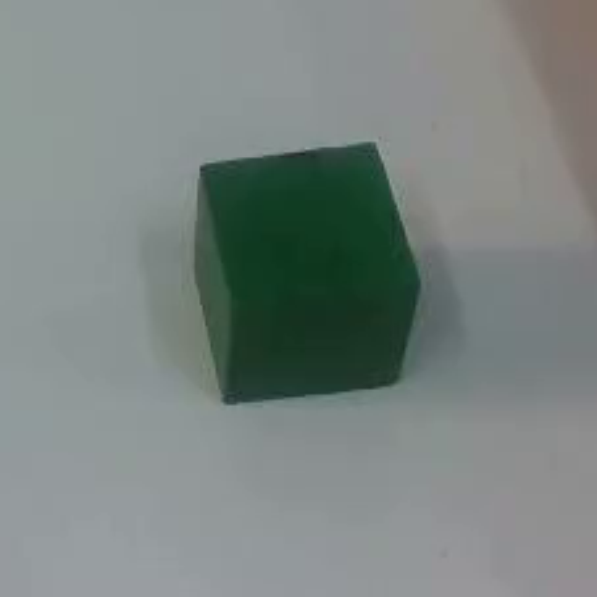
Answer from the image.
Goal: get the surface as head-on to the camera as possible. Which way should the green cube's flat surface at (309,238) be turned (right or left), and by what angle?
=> Turn it left by 5°.
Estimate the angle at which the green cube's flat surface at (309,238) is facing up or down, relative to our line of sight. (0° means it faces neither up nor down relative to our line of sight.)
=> Up by 36°.
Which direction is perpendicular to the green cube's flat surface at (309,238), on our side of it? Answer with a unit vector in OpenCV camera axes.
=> [0.06, -0.56, -0.83]
